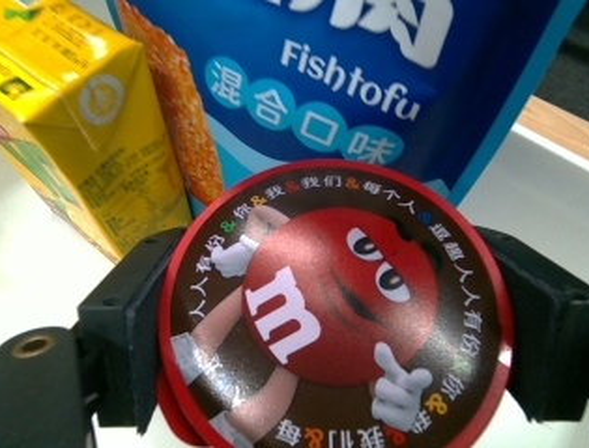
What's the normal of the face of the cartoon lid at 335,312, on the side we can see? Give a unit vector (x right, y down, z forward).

x=-0.02, y=-0.42, z=-0.91

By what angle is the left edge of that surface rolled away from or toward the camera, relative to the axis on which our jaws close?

Away from the camera by 2 degrees.

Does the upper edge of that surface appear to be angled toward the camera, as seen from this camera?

No.

